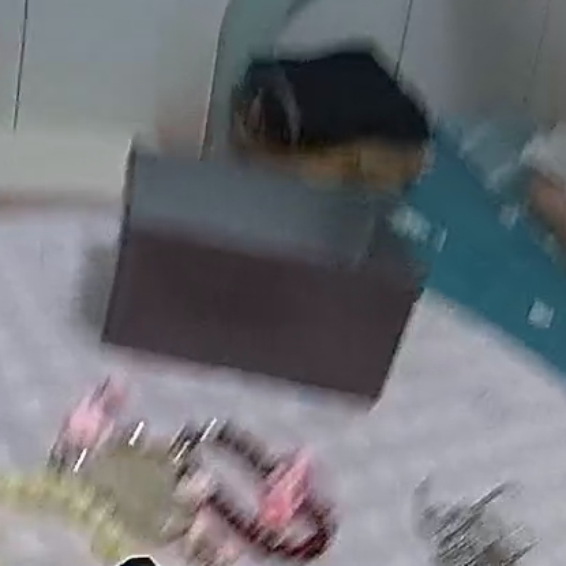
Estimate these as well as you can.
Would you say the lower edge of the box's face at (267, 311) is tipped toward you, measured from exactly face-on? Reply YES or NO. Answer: NO
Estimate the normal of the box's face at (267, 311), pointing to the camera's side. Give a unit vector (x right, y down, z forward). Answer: x=0.12, y=0.49, z=-0.87
